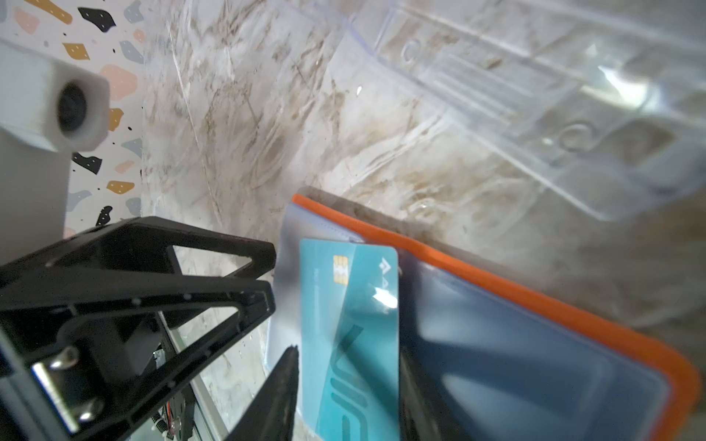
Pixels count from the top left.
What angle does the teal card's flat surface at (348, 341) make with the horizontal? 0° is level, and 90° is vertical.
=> 3 degrees.
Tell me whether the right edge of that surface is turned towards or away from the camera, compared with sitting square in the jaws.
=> Towards.
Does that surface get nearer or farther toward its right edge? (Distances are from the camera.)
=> Nearer.
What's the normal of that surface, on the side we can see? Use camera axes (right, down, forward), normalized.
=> [-0.61, 0.04, -0.79]
